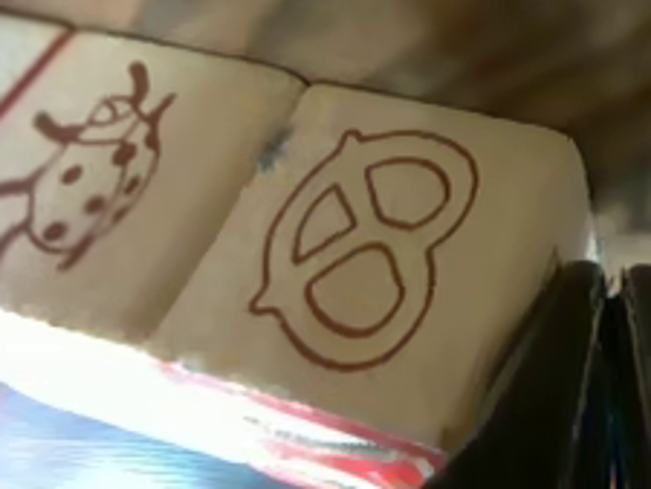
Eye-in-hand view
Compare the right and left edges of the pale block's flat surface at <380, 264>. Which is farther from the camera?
Left.
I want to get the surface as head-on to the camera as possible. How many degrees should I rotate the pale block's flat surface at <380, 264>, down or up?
Turn it 23 degrees down.
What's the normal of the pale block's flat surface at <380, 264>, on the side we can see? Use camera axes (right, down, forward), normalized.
[-0.31, -0.40, -0.86]
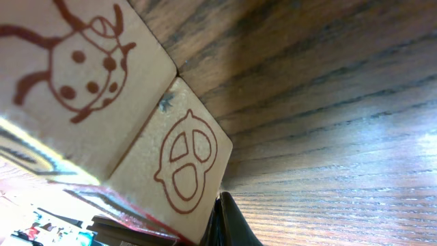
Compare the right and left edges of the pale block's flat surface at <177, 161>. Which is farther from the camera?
Right.
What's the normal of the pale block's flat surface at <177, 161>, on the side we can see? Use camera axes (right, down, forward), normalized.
[0.78, -0.06, -0.63]
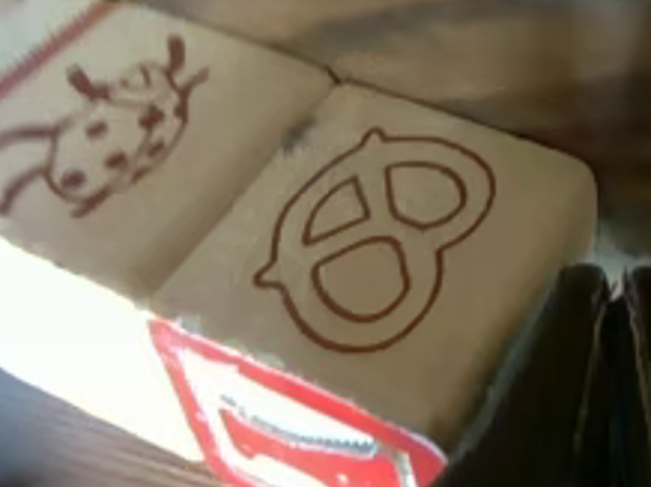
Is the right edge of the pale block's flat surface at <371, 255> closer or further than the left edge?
Closer.
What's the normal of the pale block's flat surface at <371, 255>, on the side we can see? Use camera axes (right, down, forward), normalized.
[-0.19, -0.55, -0.81]
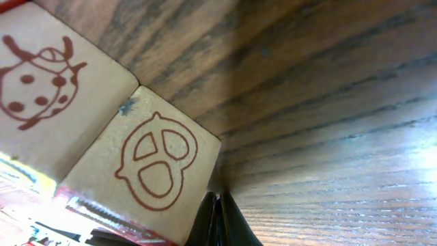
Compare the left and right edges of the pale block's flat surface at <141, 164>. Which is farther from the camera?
Right.
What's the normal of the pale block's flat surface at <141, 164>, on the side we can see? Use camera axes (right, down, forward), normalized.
[0.61, -0.33, -0.73]
